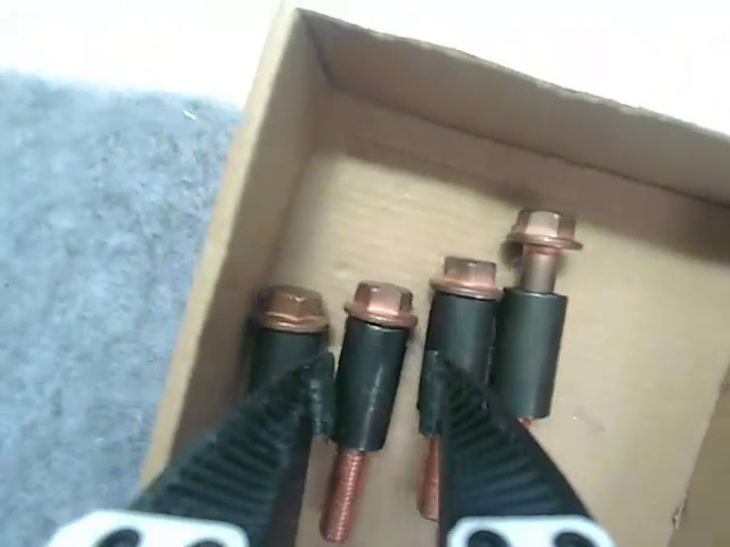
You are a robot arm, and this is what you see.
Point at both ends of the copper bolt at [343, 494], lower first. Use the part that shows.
[331, 542] and [355, 449]
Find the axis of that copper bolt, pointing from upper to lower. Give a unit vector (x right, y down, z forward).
x=-0.24, y=0.96, z=0.11
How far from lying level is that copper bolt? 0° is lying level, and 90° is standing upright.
3 degrees
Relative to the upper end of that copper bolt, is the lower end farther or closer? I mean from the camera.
farther
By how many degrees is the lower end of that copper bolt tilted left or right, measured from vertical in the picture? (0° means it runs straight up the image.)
left by 14 degrees
